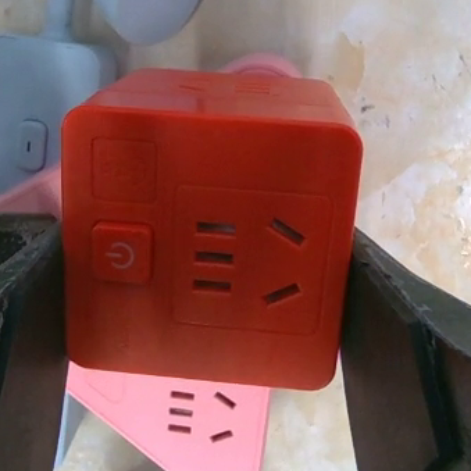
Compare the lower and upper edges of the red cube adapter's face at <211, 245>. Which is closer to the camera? upper
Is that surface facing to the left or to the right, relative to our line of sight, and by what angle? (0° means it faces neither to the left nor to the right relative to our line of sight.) left by 5°
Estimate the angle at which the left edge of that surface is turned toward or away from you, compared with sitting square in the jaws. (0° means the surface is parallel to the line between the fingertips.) away by 4°
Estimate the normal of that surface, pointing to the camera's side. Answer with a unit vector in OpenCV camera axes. [-0.05, 0.35, -0.94]
